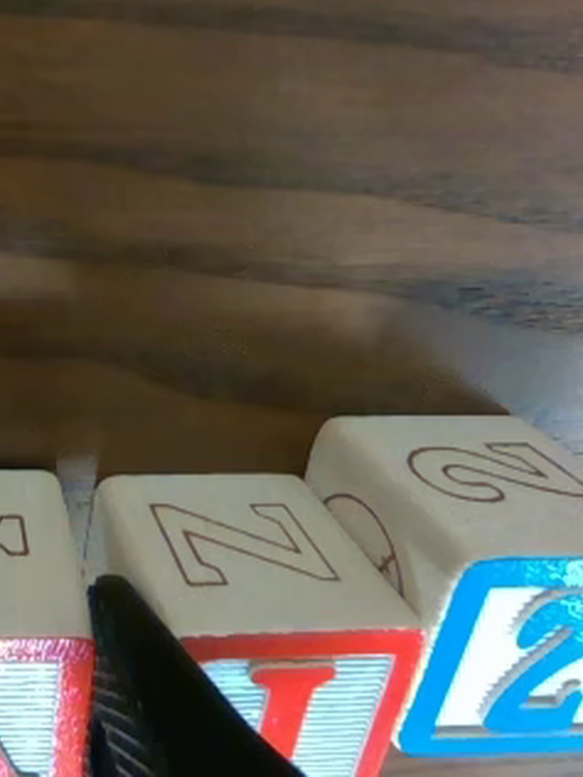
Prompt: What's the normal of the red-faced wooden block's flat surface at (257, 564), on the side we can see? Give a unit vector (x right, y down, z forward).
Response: x=0.21, y=-0.88, z=-0.42

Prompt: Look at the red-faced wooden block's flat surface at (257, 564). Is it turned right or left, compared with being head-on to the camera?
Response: right

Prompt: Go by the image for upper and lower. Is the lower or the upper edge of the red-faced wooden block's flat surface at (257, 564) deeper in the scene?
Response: upper

